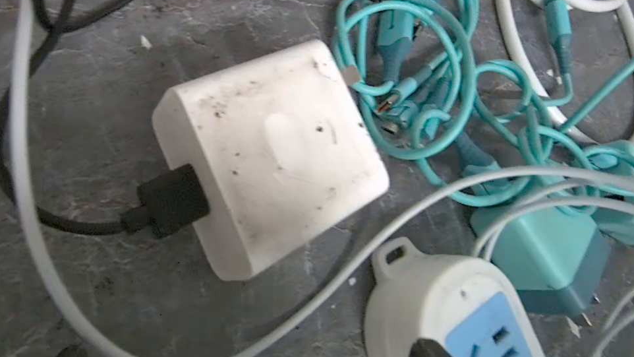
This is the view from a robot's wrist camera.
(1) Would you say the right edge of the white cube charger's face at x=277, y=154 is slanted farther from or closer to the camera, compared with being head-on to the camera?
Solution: farther
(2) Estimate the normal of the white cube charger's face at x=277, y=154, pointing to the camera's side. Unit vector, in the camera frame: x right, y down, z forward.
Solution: [0.54, -0.21, -0.82]
